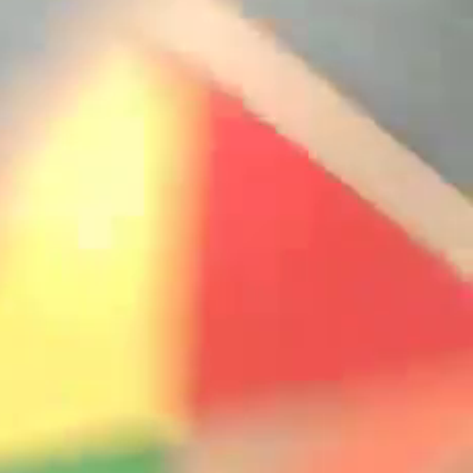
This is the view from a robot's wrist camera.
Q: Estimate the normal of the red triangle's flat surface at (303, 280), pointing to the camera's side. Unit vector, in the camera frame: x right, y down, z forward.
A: x=0.37, y=0.24, z=-0.90
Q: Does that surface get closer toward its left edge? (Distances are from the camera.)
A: Yes
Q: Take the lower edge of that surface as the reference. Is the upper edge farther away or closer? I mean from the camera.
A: Closer
